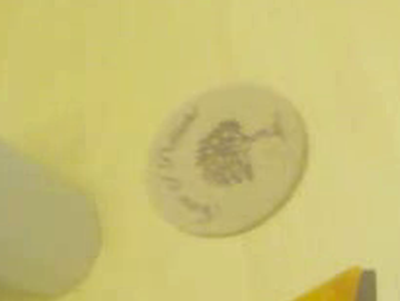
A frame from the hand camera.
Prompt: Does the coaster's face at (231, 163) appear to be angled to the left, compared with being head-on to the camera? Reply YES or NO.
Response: YES

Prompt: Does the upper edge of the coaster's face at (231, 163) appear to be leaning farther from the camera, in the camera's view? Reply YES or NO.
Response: YES

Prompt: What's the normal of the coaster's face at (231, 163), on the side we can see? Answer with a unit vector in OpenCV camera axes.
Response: [-0.48, -0.46, -0.75]

